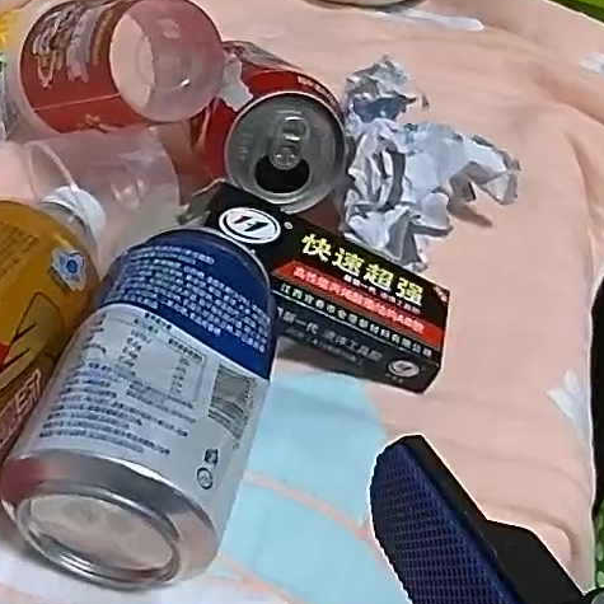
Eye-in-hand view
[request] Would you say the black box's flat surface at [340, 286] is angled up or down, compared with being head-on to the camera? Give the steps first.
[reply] Normal (right, down, forward): (0.36, -0.59, -0.72)
Result: up
